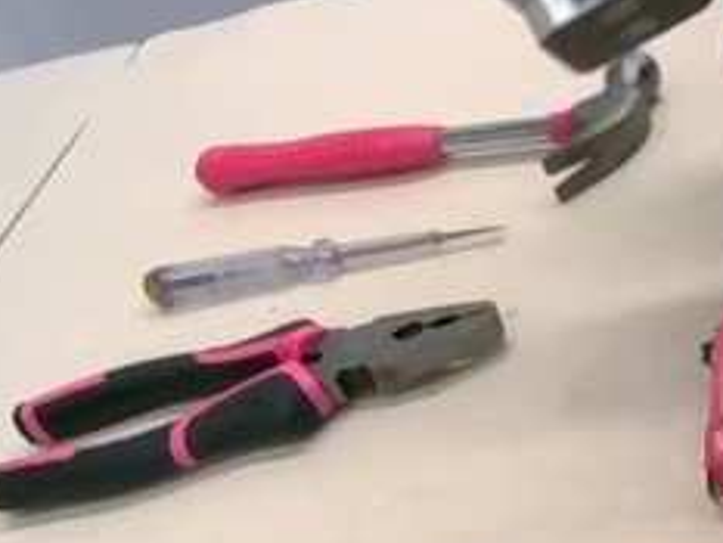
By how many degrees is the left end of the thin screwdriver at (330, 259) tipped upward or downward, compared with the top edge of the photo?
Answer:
10 degrees downward
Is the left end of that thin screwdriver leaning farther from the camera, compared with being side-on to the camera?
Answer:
yes
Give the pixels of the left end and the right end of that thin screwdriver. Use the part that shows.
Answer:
(144, 292) and (500, 230)
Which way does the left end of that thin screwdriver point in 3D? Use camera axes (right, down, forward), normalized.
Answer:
x=-0.91, y=0.19, z=0.38
